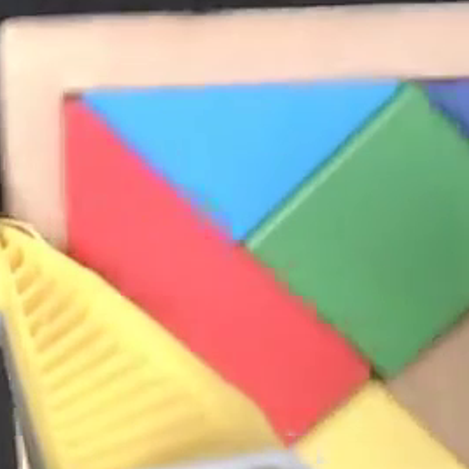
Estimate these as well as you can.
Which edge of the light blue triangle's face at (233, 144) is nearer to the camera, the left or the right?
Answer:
The left edge
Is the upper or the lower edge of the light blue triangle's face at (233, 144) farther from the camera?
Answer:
The lower edge
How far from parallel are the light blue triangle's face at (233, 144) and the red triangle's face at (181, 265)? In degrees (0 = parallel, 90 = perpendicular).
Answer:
1°
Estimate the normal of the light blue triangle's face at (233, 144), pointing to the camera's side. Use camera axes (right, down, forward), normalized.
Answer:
(0.24, 0.36, -0.90)
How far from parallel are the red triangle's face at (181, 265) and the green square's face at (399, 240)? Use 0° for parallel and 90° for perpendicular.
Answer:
3°
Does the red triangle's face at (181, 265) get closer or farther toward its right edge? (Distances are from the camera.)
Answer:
Farther
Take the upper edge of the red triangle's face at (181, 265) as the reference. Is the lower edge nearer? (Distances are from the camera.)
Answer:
No
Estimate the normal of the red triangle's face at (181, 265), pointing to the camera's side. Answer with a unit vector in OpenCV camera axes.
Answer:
(0.25, 0.34, -0.91)
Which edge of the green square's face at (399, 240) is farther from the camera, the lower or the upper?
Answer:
The lower edge
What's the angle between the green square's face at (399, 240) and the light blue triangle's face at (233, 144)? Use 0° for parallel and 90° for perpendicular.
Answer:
2°
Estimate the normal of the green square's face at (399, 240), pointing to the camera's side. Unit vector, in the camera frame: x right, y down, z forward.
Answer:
(0.27, 0.39, -0.88)
